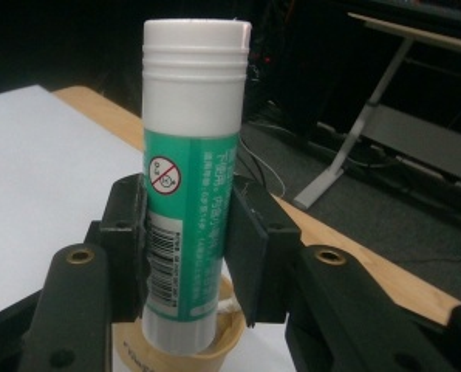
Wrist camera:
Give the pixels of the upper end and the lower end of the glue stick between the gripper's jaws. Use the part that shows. (192, 20) and (182, 354)
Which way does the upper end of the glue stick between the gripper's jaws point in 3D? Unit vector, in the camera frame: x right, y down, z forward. [0.07, -0.94, -0.35]
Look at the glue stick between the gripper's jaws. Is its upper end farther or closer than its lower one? closer
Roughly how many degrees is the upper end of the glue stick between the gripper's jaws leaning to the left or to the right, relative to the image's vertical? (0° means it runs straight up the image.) 2° to the right
